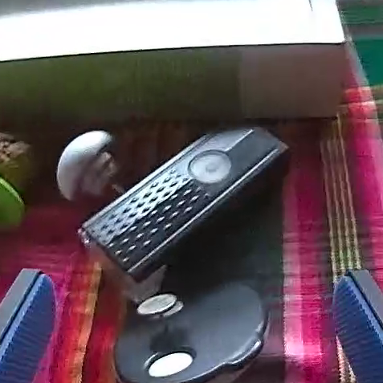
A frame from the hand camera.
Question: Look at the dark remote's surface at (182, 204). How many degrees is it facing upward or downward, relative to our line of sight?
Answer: Upward by 34°

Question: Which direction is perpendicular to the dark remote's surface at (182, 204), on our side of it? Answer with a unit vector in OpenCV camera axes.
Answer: x=-0.03, y=-0.58, z=-0.82

